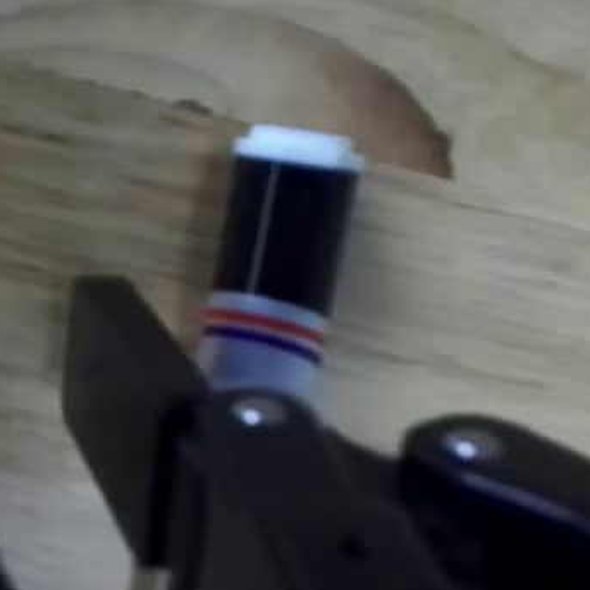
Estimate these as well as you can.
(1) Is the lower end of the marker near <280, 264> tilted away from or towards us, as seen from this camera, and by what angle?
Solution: away by 3 degrees
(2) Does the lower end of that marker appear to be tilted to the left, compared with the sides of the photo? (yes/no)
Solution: yes
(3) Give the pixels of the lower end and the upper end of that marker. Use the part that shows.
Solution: <254, 396> and <306, 130>
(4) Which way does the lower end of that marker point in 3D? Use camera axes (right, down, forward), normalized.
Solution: x=-0.19, y=0.98, z=0.07
